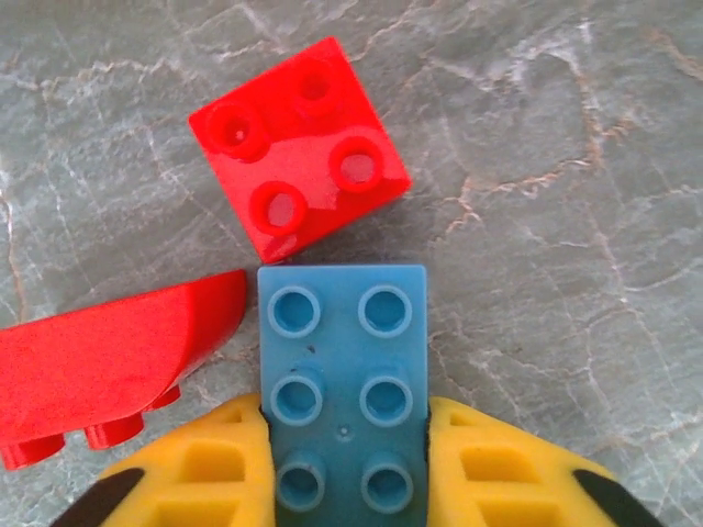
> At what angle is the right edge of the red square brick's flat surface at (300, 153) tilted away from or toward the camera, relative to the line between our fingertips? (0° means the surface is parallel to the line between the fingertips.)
3 degrees toward
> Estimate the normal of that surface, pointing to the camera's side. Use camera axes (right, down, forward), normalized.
x=-0.06, y=0.07, z=-1.00
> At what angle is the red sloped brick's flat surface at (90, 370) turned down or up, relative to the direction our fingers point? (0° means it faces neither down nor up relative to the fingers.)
24 degrees up
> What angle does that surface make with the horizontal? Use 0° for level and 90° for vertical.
2 degrees
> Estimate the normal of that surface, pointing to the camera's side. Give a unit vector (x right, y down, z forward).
x=-0.04, y=0.04, z=-1.00
